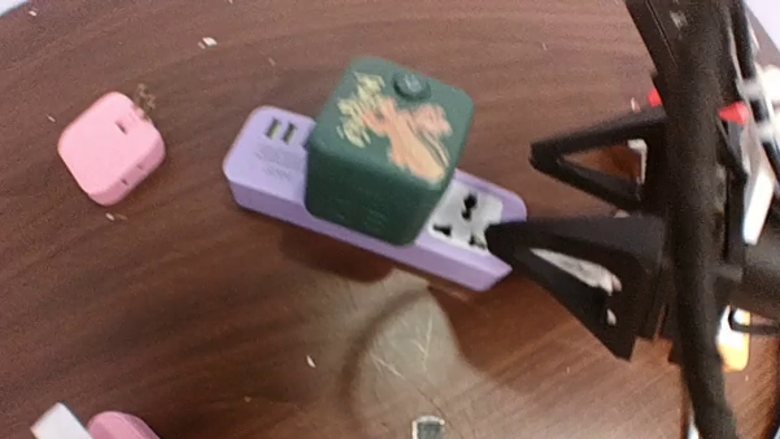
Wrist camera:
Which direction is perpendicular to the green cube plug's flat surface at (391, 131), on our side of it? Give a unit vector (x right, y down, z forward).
(0.16, -0.41, -0.90)
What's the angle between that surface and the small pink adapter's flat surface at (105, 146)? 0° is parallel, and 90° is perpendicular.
1°.
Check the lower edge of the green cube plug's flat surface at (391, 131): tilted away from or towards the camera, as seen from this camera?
Towards.
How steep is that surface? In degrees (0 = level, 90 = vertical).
2°.
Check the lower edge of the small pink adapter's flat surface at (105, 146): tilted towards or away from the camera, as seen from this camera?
Towards.
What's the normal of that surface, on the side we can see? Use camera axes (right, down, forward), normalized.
(0.15, -0.39, -0.91)
